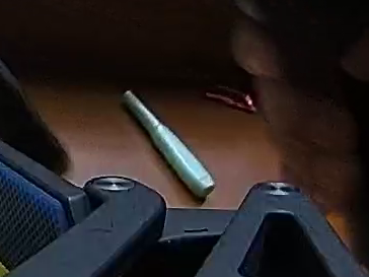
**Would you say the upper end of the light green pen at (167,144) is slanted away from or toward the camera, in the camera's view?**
away from the camera

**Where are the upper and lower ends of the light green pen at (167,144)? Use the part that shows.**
(123,93) and (210,196)

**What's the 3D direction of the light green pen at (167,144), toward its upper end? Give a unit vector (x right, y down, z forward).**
x=-0.62, y=-0.66, z=0.42

